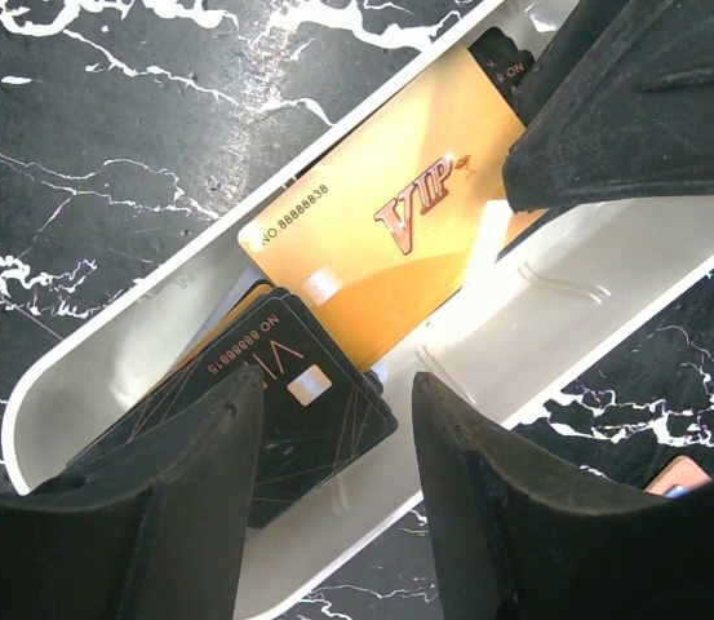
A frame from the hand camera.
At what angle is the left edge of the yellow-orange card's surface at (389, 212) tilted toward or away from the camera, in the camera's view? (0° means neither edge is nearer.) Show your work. Normal (right, down, forward): (0.12, 0.19, -0.98)
Result: 10 degrees toward
